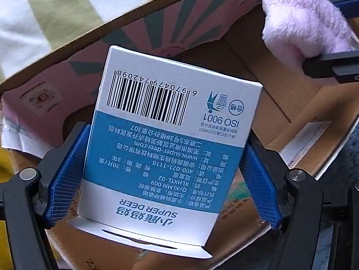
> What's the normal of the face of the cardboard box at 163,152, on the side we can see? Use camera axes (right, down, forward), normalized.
[0.01, 0.24, -0.97]
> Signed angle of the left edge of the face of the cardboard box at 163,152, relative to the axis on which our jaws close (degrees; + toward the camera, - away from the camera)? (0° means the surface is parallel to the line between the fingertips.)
-4
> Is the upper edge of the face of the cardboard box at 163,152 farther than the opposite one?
No.
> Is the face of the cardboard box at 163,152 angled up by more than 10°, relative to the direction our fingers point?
Yes.
